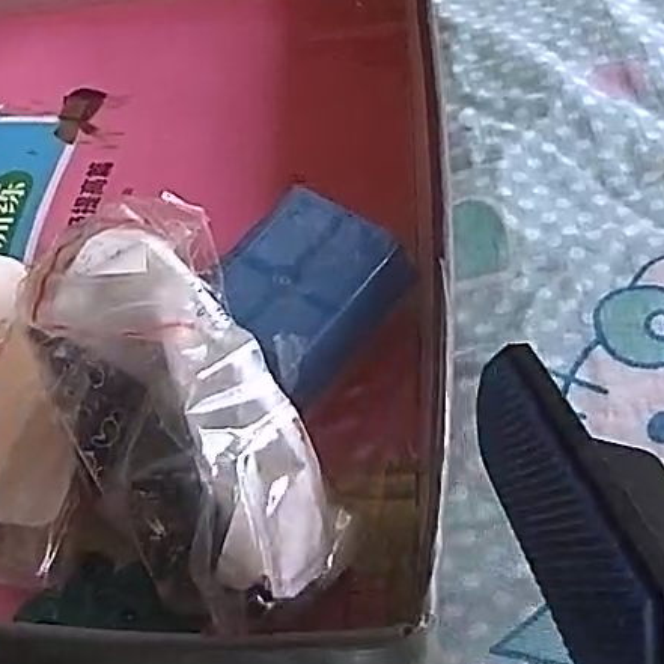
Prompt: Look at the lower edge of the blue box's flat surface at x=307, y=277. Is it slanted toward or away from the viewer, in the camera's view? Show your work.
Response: Normal (right, down, forward): x=-0.10, y=-0.52, z=-0.85
Result: toward

